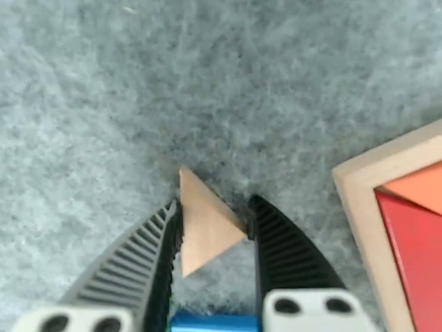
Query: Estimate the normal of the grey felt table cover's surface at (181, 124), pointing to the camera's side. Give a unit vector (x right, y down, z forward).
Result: x=0.01, y=0.43, z=-0.90
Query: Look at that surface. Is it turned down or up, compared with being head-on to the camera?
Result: Down.
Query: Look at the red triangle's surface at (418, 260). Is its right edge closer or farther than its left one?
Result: Farther.
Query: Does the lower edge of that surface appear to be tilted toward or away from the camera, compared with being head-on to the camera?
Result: Away.
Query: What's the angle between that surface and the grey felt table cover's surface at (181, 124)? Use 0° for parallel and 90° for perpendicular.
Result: 3 deg.
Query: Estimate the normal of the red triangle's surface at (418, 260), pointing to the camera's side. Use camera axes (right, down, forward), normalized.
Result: x=0.07, y=0.42, z=-0.90
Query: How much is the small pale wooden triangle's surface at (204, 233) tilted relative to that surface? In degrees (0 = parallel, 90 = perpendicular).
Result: 12 deg.
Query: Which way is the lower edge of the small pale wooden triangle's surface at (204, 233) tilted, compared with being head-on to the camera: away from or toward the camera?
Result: Away.
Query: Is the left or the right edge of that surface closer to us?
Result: Right.
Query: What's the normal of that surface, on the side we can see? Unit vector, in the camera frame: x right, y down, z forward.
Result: x=-0.11, y=0.35, z=-0.93
